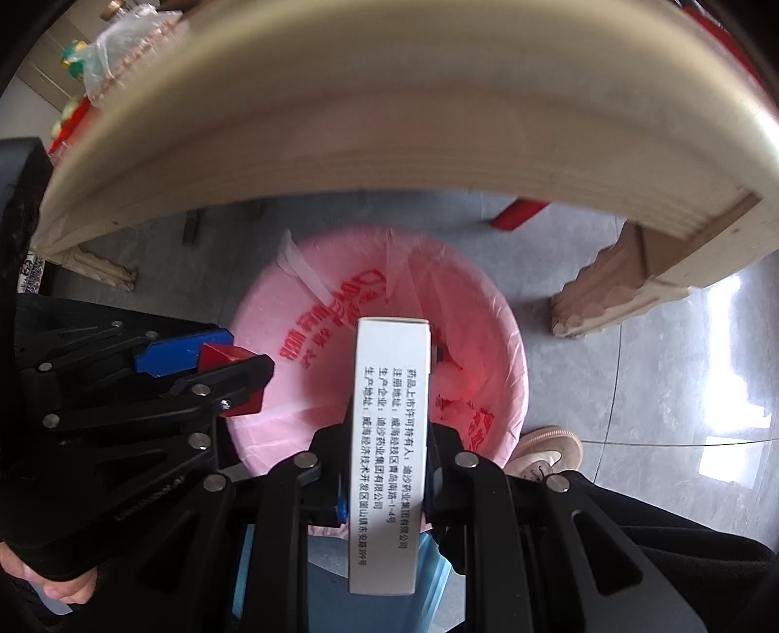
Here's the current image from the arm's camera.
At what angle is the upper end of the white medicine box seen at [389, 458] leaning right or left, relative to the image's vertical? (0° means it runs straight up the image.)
right by 3°
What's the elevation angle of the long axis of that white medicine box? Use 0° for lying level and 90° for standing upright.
3°
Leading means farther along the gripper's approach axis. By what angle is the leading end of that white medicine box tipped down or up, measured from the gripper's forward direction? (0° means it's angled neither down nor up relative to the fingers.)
up by 63°
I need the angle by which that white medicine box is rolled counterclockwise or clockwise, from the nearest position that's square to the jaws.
clockwise by 3°
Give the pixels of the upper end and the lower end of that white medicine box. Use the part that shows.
[396, 317] and [380, 595]
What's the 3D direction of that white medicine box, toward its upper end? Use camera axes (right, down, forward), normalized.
[0.05, -0.97, 0.25]
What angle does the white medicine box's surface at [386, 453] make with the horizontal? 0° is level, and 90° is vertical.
15°
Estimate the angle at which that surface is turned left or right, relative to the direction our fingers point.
right by 3°
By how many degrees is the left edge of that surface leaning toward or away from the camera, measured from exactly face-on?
toward by 3°
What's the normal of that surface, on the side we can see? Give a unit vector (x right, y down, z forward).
[0.06, -0.25, -0.97]
